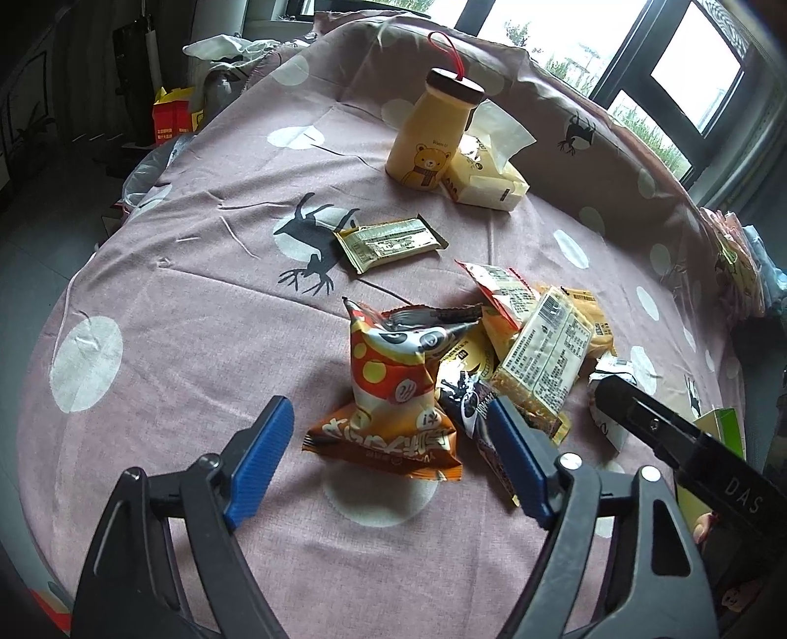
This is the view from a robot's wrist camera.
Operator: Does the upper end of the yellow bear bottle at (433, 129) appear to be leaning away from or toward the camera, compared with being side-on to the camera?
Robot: Toward the camera.
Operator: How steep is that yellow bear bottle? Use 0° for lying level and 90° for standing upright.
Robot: 85°.
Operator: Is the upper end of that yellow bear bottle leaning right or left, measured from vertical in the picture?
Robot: Right.
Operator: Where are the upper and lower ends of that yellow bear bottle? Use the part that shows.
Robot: (460, 73) and (407, 186)
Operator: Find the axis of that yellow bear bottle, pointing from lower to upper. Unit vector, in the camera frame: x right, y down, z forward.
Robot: (0.33, -0.58, -0.75)
